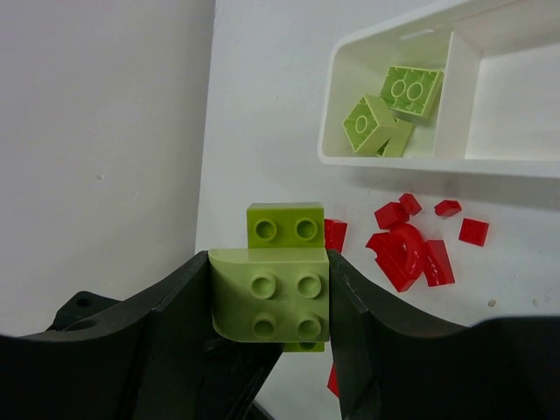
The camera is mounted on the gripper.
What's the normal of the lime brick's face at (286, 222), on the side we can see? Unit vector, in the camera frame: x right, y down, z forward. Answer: [-0.07, 0.09, -0.99]
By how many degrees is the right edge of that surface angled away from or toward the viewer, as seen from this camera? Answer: 3 deg toward
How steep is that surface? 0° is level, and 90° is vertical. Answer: 53 deg
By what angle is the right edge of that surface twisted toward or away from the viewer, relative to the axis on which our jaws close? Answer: 3 deg toward
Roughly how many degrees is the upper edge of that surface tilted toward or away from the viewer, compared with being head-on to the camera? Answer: 7 deg toward
